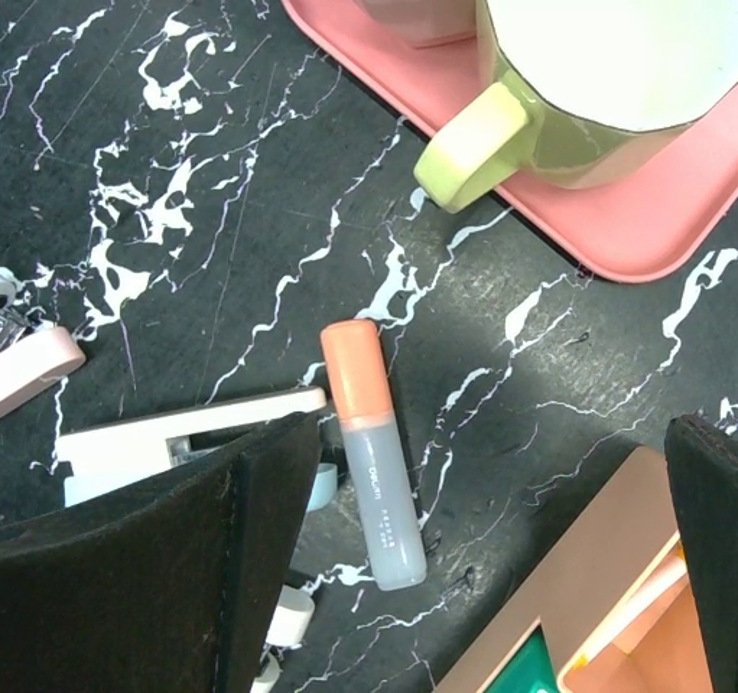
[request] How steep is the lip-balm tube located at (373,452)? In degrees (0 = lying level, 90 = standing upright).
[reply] 3 deg
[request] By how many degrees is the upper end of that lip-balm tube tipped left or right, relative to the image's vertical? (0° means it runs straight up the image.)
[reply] 13 deg left
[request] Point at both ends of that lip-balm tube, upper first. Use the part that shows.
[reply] (344,321) and (404,588)
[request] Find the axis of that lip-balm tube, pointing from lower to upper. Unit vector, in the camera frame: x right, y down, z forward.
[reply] x=-0.21, y=-0.98, z=-0.04
